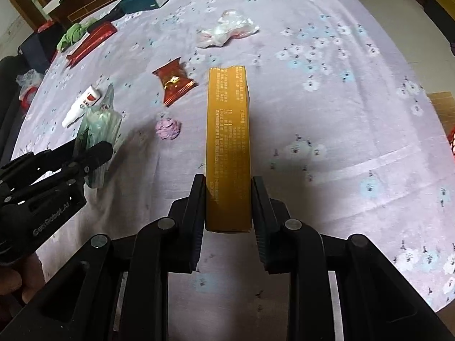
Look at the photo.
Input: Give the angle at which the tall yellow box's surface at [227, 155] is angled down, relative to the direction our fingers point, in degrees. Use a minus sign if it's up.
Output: -39
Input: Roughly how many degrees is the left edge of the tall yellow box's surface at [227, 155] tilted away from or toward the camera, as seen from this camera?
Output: toward the camera by 3°
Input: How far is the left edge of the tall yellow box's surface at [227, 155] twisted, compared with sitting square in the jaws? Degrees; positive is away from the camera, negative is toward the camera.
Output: -2
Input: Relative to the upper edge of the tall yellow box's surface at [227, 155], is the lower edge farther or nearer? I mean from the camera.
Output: nearer
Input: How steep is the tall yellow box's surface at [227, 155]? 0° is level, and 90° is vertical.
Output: 20°
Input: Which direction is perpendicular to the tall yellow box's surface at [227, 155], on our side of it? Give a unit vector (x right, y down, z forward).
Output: x=0.05, y=-0.21, z=-0.98
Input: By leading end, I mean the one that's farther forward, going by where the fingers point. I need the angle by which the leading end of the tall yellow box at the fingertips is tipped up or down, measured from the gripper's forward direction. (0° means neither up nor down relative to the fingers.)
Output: up by 51°
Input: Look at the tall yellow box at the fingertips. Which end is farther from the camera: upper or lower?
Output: the upper end
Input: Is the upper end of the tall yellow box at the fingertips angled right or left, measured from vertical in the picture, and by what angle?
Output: 0°
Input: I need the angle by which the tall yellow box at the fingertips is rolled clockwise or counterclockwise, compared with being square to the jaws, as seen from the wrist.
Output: 0°
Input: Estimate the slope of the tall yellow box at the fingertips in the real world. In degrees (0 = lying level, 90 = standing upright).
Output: 7°
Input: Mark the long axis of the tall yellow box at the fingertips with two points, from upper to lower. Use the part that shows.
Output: [228, 66] and [228, 232]
